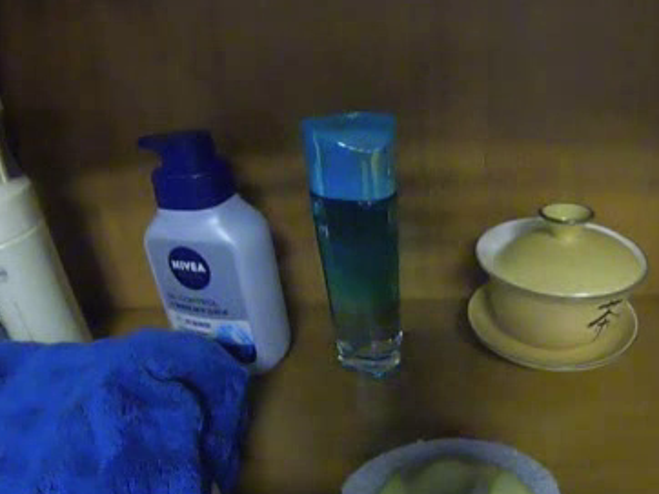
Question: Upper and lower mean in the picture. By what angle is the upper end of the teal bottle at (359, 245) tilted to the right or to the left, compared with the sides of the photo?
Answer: to the left by 6 degrees

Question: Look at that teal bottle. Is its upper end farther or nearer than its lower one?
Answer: nearer

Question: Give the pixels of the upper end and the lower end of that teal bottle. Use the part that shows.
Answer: (348, 113) and (374, 377)

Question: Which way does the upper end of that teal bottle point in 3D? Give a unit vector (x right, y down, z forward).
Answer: x=-0.11, y=-0.91, z=-0.40

